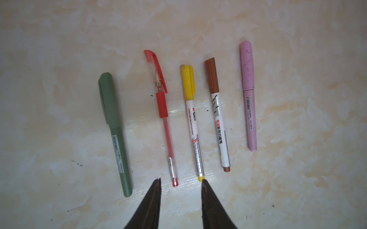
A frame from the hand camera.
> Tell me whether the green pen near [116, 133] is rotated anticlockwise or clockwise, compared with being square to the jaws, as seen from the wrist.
anticlockwise
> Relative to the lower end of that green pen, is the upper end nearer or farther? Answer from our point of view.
nearer
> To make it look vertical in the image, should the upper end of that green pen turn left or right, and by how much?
turn it 12° right
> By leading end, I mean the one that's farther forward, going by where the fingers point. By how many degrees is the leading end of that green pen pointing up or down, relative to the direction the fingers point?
69° up
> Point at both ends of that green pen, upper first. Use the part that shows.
[103, 72] and [129, 196]
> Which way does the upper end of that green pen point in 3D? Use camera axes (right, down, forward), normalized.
(-0.16, -0.98, -0.12)
